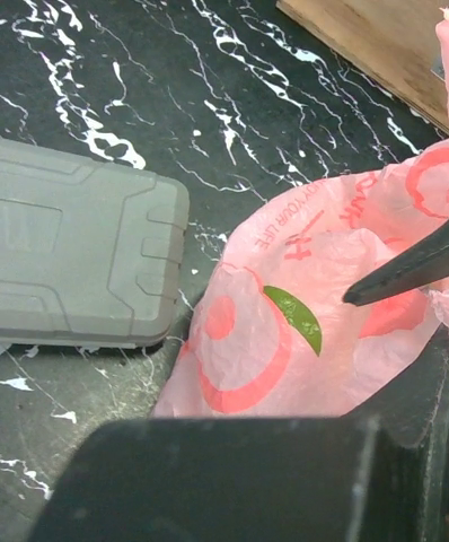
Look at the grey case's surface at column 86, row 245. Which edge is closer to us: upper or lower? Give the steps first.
Normal (right, down, forward): x=0.19, y=-0.34, z=-0.92
Result: The lower edge
